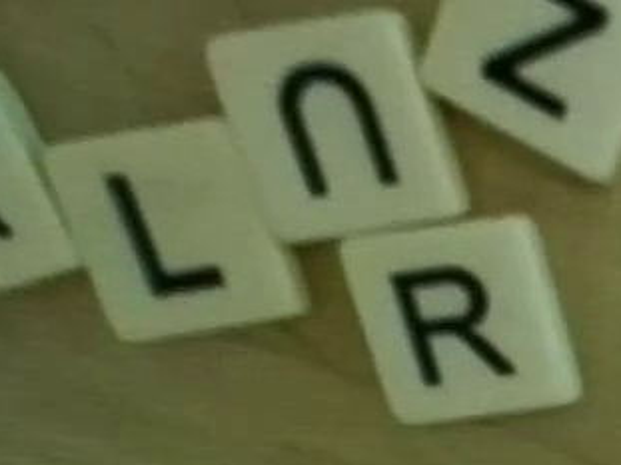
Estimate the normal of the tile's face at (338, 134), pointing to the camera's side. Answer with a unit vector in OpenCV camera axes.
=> x=-0.46, y=0.09, z=-0.88
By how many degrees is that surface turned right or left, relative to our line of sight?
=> Left by 27°
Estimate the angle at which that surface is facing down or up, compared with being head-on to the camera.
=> Down by 2°
